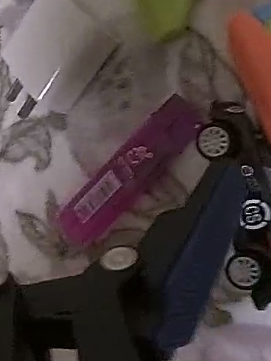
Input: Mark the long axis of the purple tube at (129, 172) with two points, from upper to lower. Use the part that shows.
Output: (193, 105) and (67, 240)
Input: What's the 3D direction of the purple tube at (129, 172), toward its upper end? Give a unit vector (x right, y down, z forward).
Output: [0.67, -0.68, -0.30]
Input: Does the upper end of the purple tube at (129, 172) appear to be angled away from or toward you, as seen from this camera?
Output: toward
